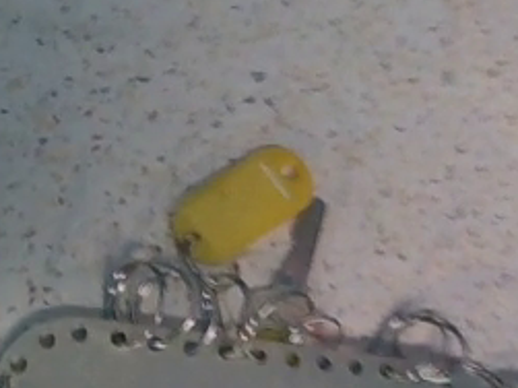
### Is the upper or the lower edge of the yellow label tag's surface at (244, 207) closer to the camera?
Lower

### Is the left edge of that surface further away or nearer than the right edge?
Nearer

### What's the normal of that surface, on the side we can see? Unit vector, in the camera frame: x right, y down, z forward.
x=0.37, y=-0.36, z=-0.86

